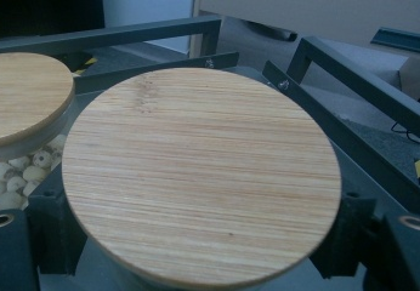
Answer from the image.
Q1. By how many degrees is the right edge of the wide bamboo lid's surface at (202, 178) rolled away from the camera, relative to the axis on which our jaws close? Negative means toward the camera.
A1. 0

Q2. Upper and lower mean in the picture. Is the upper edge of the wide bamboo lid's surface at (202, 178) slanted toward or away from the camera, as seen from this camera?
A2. Away

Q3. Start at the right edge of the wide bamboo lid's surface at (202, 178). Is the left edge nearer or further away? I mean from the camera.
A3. Nearer

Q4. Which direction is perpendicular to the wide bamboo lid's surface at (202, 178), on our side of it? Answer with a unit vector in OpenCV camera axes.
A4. (0.14, -0.64, -0.76)

